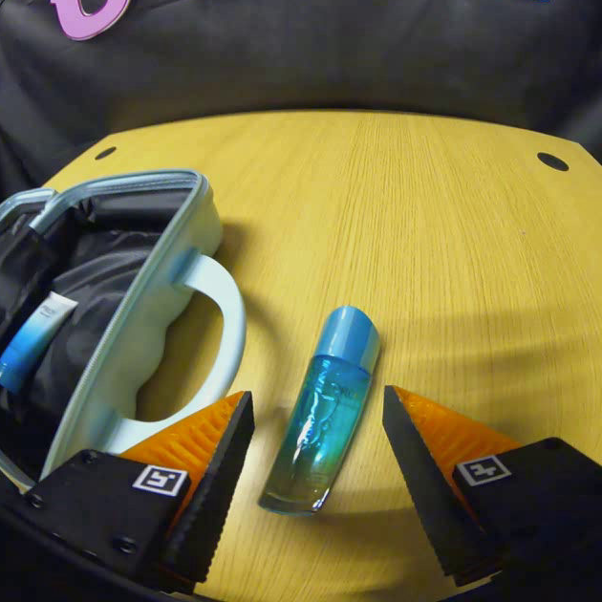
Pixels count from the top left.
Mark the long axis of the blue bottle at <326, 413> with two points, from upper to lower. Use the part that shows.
<359, 308> and <286, 515>
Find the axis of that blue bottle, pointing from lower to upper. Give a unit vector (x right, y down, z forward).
(0.30, -0.88, 0.38)
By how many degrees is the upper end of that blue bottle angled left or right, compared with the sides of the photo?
Right by 19°
